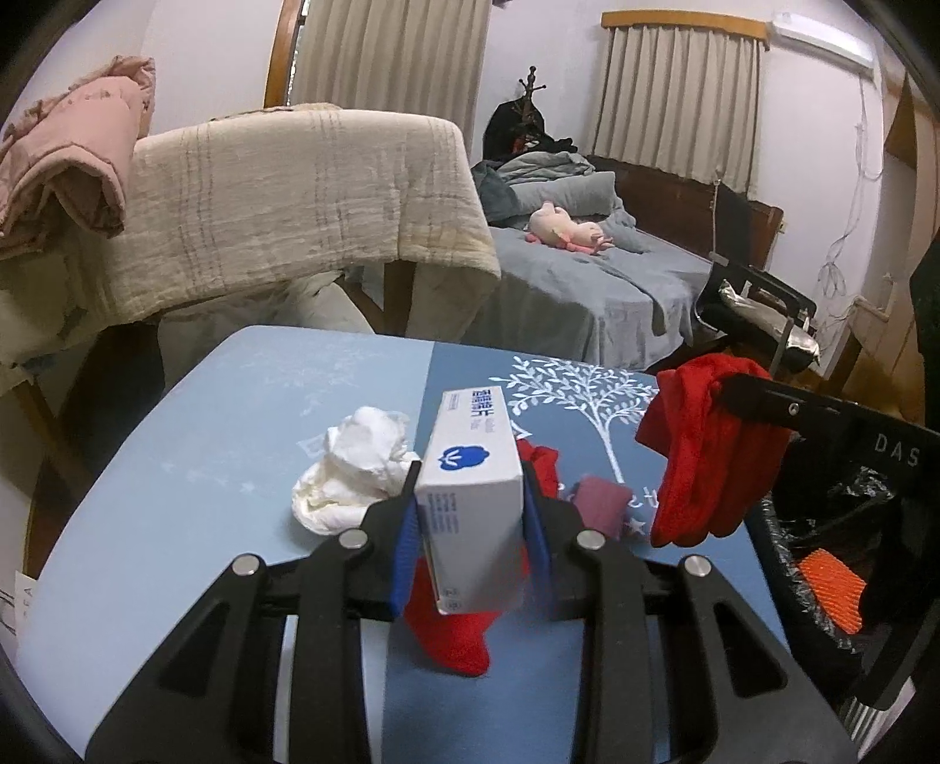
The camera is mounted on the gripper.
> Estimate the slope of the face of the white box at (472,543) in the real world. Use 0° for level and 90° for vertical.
67°
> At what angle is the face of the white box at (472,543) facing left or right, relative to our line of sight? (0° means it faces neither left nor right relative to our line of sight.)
0°
